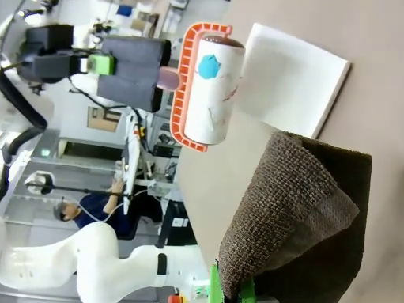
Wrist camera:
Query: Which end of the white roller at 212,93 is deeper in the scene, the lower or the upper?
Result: lower
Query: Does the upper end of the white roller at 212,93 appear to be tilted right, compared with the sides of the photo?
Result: yep
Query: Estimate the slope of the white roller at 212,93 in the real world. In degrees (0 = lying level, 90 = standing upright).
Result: 8°
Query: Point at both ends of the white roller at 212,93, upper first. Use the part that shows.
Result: 223,43 and 201,143
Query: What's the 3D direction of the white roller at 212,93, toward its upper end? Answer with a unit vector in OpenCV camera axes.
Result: (0.18, -0.88, -0.44)
